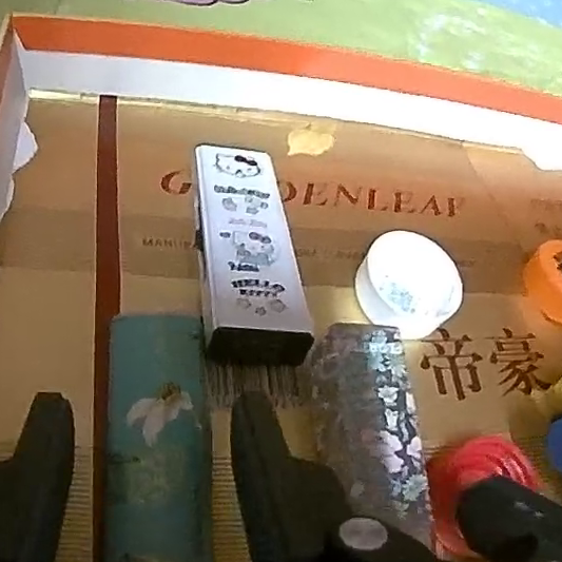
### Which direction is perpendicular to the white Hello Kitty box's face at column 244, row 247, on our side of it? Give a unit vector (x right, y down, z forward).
[0.26, -0.70, -0.67]

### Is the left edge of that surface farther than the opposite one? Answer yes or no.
no

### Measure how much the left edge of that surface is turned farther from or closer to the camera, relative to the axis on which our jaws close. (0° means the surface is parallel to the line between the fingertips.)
7° closer

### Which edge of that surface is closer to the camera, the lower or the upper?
lower

